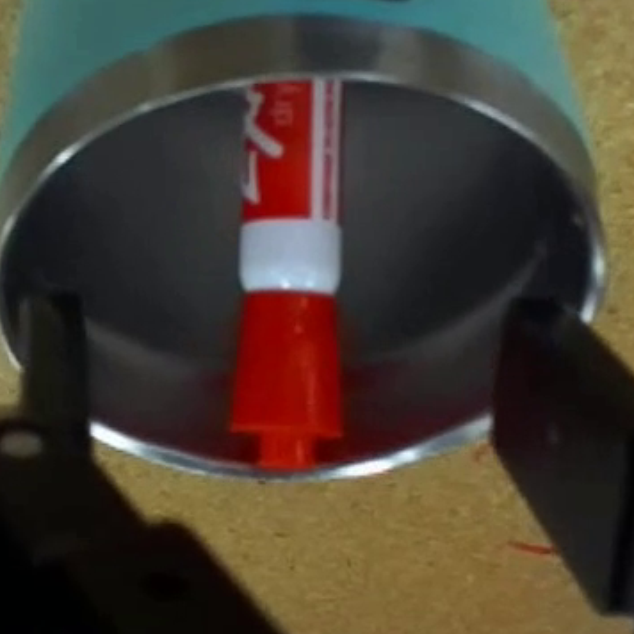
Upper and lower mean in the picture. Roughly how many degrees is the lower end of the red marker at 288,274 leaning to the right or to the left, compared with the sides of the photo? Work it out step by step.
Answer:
Ends: lower 284,470; upper 291,81
Result: Left by 1°
